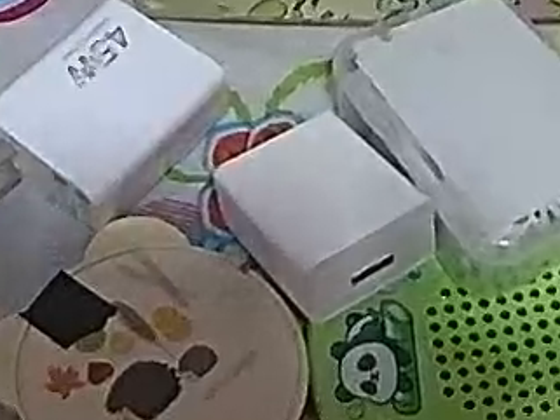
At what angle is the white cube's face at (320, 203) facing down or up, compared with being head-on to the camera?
Up by 37°
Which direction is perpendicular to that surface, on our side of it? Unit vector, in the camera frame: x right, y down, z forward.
(-0.12, -0.59, -0.80)
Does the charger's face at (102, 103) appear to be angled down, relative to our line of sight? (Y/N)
N
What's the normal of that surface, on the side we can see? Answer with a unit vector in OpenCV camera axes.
(0.09, -0.42, -0.90)
